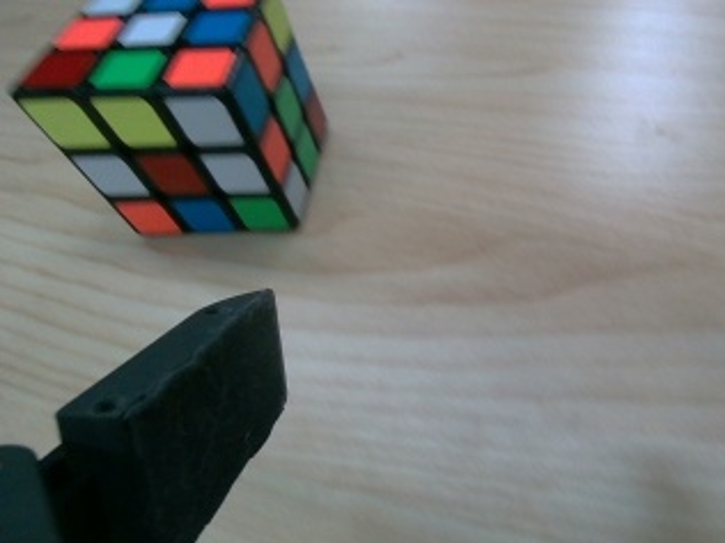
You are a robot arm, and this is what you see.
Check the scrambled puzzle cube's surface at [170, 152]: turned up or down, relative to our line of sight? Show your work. Normal (right, down, forward): [-0.10, 0.84, -0.53]
Result: Down
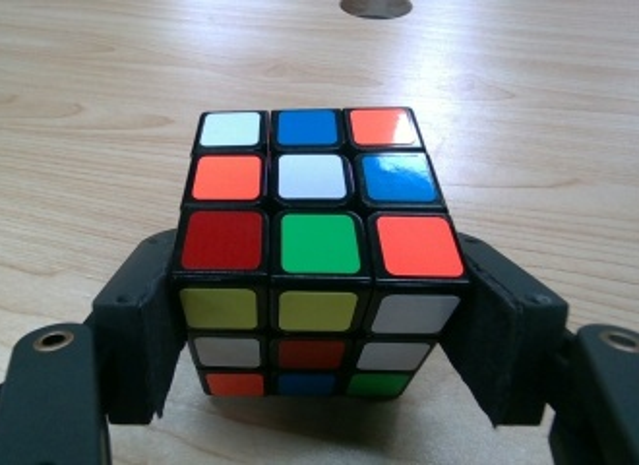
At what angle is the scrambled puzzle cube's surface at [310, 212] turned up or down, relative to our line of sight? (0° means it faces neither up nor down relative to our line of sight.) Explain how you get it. Normal (right, down, forward): [0.07, -0.60, -0.80]
Result: Up by 40 degrees
